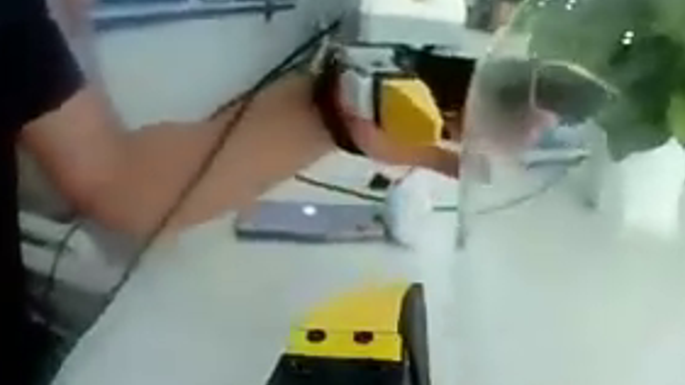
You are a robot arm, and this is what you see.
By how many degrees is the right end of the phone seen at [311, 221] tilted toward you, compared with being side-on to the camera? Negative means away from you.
-3
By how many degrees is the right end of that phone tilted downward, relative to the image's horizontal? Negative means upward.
2
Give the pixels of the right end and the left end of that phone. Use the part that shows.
[387, 221] and [236, 217]
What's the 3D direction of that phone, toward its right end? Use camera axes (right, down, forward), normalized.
(0.99, 0.00, 0.12)
